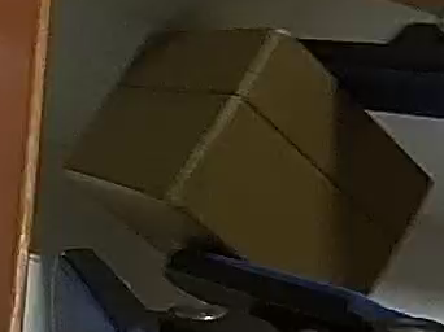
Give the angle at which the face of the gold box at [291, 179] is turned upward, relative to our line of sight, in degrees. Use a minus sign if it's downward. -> -6
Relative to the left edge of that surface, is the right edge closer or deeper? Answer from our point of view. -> deeper
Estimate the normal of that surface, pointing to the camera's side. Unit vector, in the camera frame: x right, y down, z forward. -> (0.56, 0.07, -0.82)
